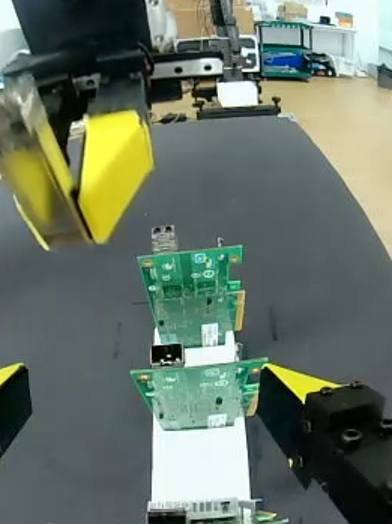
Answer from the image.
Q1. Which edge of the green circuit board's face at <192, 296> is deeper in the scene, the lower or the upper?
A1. lower

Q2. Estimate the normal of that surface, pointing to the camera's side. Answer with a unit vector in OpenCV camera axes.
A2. [0.10, 0.71, -0.70]

